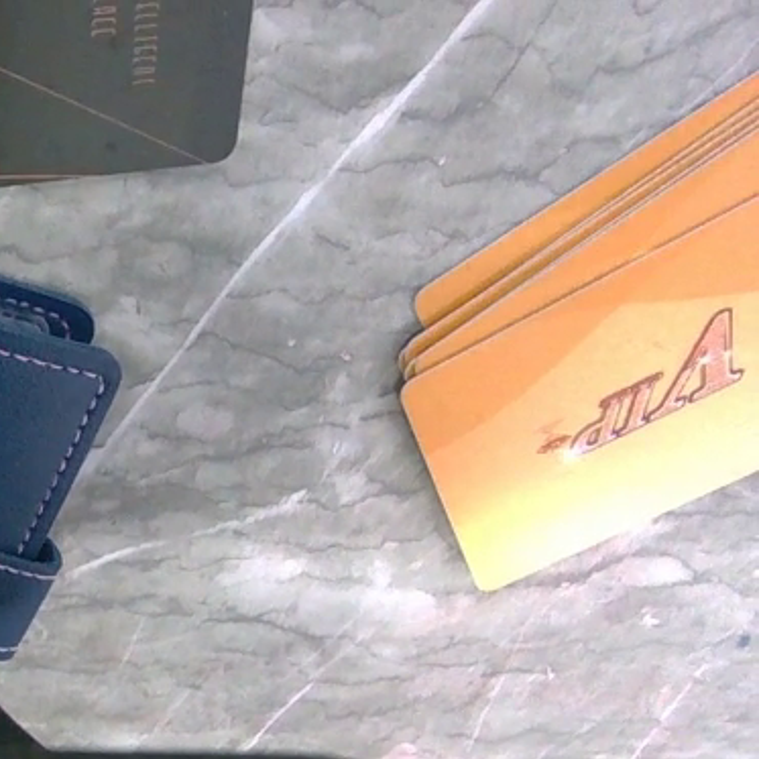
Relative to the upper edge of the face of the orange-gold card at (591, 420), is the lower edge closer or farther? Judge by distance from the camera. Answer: farther
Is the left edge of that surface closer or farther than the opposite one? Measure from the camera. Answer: closer
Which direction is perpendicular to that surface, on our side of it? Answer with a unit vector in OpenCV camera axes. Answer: x=0.43, y=0.42, z=-0.80
